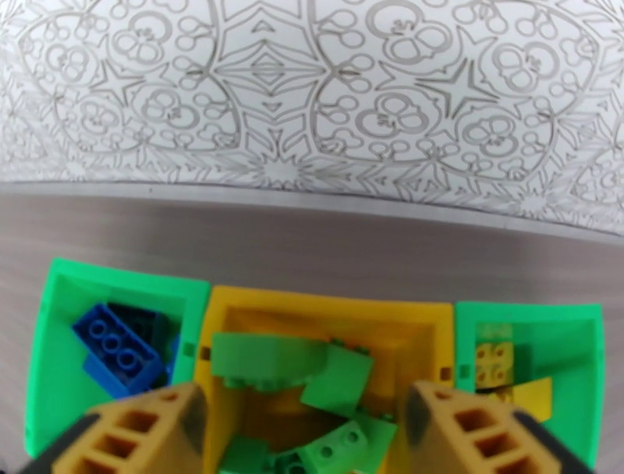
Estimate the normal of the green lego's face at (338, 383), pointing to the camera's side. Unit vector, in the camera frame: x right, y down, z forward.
x=0.02, y=-0.46, z=-0.89

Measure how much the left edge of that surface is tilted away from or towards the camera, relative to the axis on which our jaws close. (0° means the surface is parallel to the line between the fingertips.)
1 degree towards the camera

